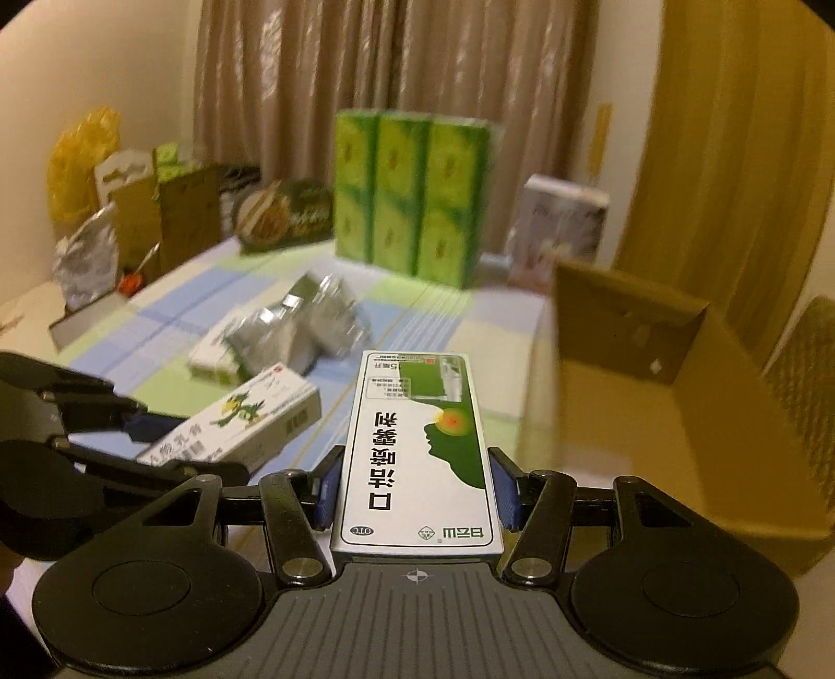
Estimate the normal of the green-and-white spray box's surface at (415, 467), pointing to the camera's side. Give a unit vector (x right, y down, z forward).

[0.05, -0.86, -0.51]

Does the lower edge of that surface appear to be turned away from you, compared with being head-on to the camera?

No

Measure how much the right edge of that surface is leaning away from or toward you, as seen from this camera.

4° away

